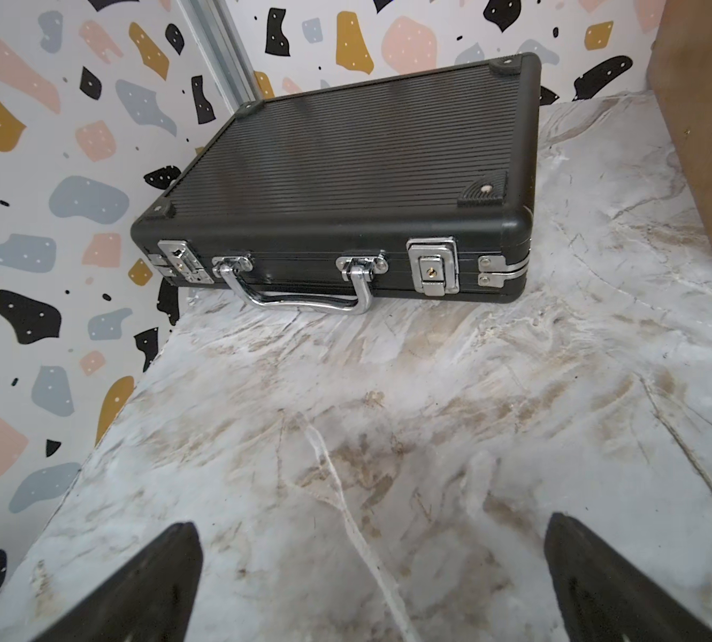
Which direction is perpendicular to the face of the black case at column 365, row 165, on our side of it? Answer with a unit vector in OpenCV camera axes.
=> [-0.27, -0.63, -0.73]
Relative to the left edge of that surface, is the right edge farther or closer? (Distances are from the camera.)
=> Closer
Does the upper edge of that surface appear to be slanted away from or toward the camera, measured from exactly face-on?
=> Away from the camera
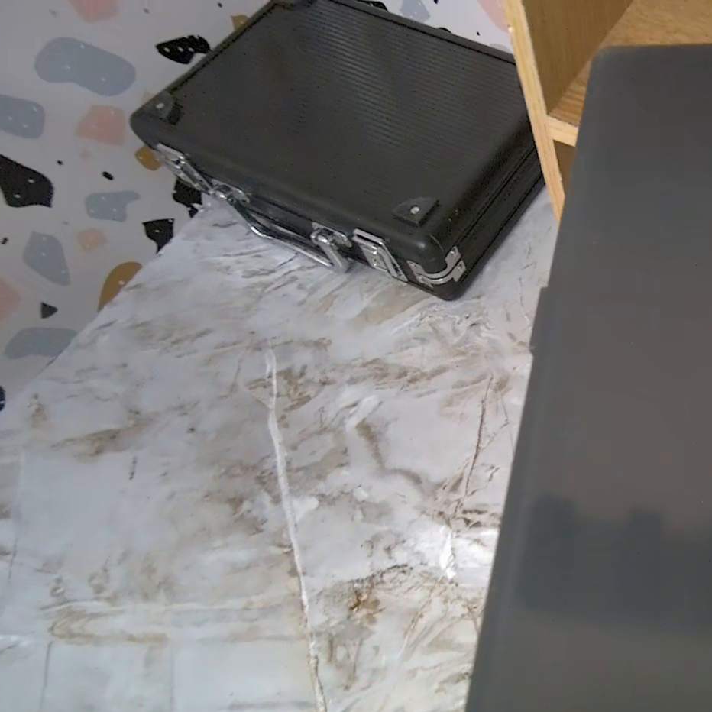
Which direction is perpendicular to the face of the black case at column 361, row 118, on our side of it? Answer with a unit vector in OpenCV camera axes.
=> [-0.46, -0.53, -0.71]
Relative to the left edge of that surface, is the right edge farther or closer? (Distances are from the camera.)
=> Closer
